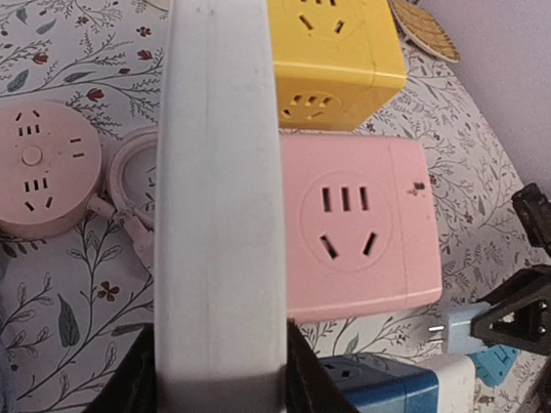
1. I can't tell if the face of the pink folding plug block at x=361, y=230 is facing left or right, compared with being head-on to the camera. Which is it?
right
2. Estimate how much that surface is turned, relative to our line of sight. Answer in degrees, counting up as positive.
8
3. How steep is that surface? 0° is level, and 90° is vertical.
20 deg
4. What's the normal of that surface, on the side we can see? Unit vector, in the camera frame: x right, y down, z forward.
[0.20, -0.19, -0.96]
